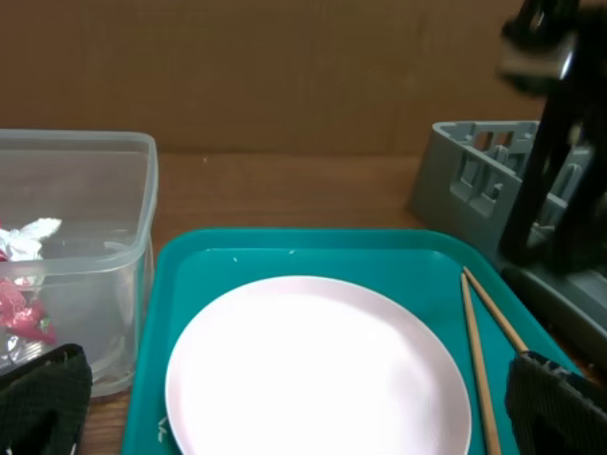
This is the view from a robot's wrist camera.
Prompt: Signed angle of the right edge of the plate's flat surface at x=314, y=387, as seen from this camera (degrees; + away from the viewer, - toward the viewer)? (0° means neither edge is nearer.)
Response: 10

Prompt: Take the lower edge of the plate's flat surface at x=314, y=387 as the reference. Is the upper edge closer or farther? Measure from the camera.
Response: Farther.

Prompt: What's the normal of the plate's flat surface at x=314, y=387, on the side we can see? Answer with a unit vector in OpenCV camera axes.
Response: (0.12, -0.83, -0.55)

